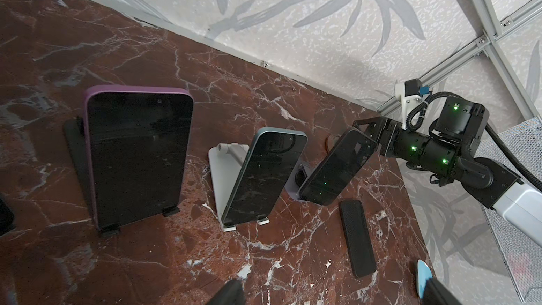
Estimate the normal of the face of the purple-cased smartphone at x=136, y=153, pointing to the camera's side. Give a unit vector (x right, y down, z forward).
(0.54, 0.63, -0.55)
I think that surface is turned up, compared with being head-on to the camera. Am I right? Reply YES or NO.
NO
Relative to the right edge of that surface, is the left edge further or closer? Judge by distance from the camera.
closer
